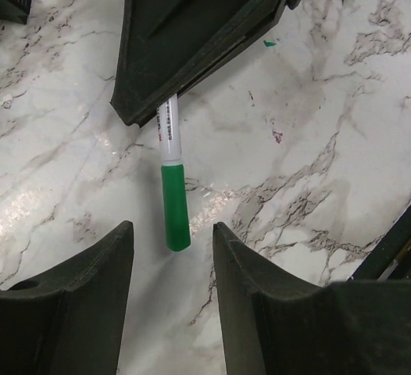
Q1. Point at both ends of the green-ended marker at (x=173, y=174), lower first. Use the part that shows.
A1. (x=179, y=251) and (x=167, y=95)

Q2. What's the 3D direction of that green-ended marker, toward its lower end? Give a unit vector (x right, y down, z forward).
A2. [0.06, 0.99, 0.14]

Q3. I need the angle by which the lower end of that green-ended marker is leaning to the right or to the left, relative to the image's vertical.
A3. 5° to the right.

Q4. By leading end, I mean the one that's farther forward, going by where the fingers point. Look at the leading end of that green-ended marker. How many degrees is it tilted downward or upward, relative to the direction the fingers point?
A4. 48° upward.

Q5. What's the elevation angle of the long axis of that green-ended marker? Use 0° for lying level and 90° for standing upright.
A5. 9°.

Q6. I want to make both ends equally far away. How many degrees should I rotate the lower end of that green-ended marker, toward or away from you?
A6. Turn it 5° toward me.

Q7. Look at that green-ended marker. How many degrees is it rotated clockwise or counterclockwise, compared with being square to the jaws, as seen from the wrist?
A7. 5° counterclockwise.

